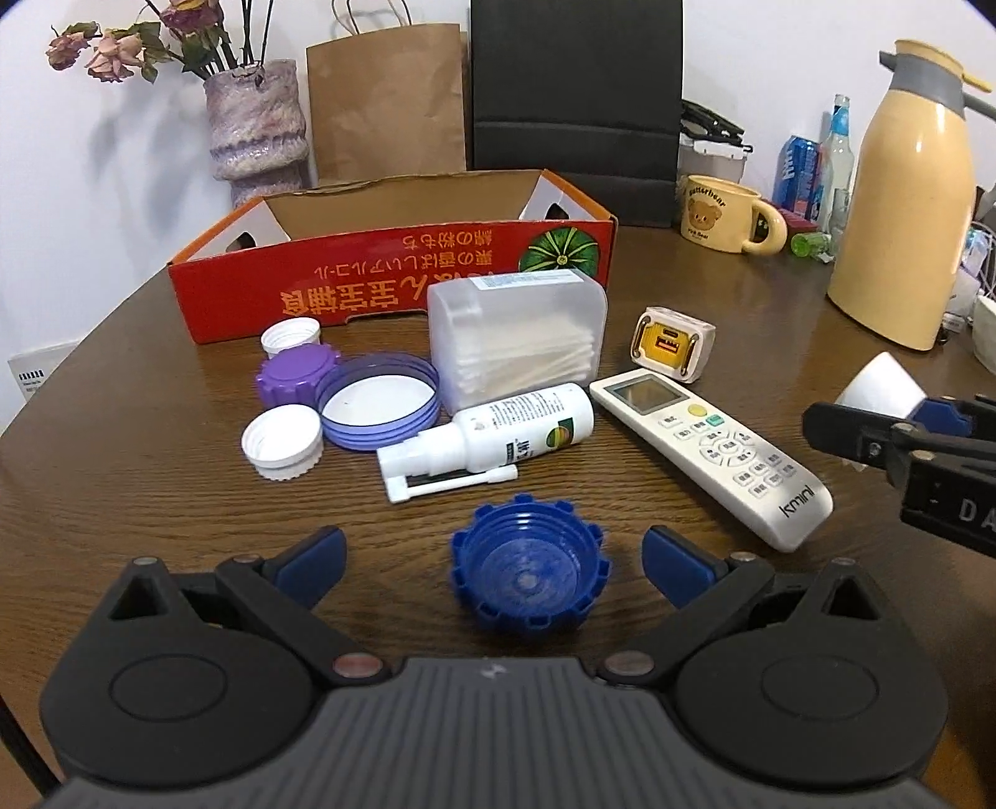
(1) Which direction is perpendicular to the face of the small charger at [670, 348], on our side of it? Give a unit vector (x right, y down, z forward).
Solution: [-0.59, 0.15, -0.80]
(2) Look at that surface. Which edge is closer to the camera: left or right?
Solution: Right.
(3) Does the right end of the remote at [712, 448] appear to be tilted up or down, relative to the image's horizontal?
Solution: Down.
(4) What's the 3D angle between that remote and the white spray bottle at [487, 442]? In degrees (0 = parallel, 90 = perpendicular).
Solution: 83 degrees.
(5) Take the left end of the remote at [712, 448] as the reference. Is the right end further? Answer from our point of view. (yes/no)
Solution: No.
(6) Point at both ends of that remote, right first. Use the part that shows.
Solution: [819, 532] and [600, 369]
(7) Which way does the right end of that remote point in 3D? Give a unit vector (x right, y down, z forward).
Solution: [0.46, 0.47, -0.75]
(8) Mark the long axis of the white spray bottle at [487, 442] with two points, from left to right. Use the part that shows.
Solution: [383, 481] and [590, 402]
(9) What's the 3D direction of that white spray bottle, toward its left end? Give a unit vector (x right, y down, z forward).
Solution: [-0.92, 0.34, -0.18]
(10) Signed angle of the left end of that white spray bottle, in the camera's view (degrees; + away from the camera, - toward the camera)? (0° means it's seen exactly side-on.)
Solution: -8
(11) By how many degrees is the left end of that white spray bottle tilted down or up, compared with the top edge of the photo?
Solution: 21 degrees down.
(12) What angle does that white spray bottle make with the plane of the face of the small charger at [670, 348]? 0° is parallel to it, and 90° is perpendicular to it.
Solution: 48 degrees.
